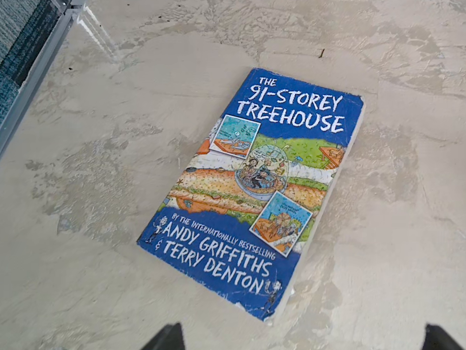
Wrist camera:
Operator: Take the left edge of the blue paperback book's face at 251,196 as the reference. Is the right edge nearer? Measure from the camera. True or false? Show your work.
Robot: Normal (right, down, forward): (-0.29, -0.44, -0.85)
Result: true
